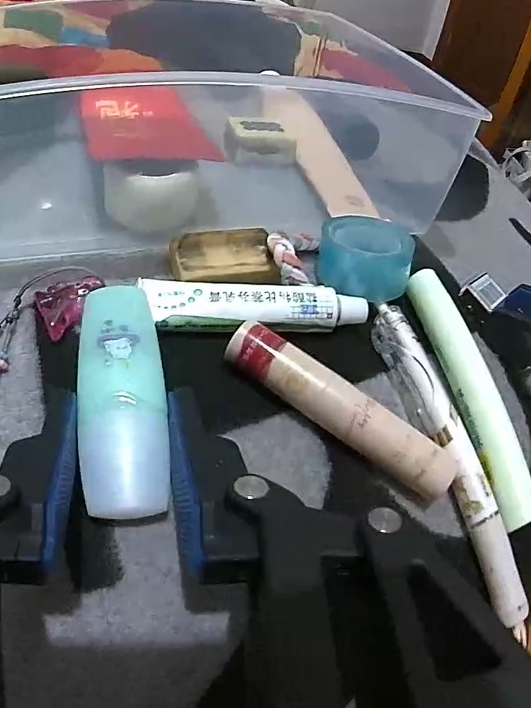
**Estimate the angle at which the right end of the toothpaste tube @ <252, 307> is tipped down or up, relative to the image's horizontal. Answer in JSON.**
{"direction": "down", "degrees": 1}

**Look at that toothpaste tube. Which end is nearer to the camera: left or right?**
Left

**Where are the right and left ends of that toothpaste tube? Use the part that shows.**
<368, 308> and <135, 305>

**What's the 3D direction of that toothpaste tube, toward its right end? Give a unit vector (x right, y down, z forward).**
(0.98, 0.01, 0.18)

